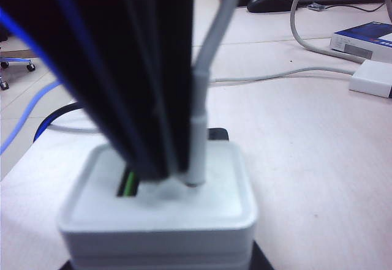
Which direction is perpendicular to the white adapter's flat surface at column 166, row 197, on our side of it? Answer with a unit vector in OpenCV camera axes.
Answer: x=0.01, y=-0.77, z=-0.64
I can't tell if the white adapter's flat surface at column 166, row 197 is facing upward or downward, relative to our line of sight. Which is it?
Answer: Up
